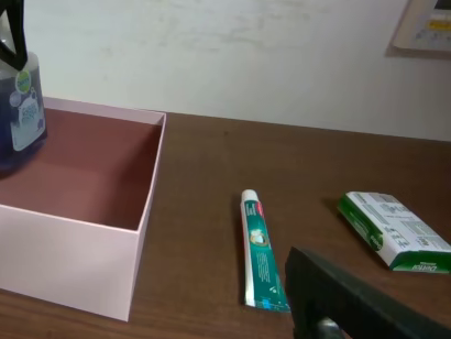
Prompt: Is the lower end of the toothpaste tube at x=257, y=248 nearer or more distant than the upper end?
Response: Nearer.

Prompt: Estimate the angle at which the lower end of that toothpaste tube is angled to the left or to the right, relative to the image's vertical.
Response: 9° to the right.

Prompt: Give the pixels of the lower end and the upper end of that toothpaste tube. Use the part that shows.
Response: x=268, y=312 and x=248, y=189

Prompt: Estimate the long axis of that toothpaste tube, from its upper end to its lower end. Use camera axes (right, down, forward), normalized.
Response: x=0.05, y=0.62, z=-0.79

